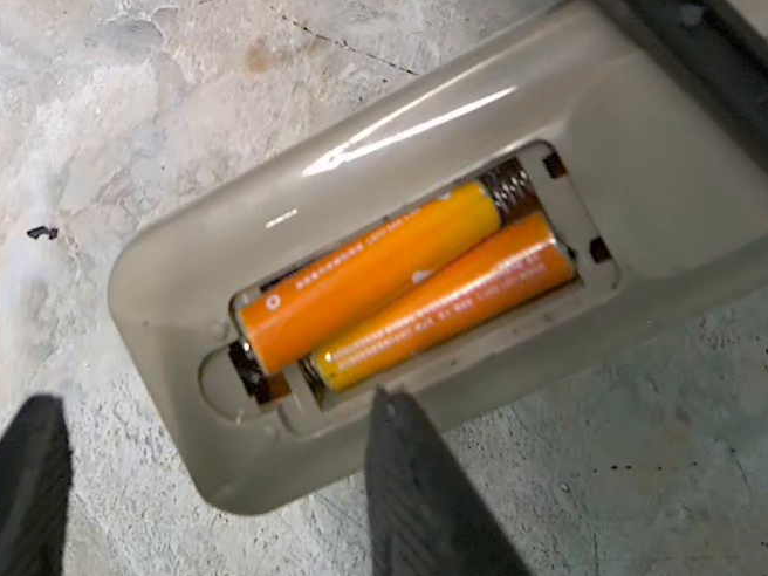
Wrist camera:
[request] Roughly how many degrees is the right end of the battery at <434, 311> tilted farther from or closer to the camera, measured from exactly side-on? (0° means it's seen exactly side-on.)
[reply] 8° closer to the camera.
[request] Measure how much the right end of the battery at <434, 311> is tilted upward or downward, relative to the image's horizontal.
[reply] 30° upward.
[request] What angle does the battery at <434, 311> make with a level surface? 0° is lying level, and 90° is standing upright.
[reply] 23°.
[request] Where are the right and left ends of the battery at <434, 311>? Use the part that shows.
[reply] <559, 240> and <311, 381>
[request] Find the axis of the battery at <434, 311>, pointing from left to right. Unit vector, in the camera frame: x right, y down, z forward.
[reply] x=0.86, y=-0.48, z=-0.17
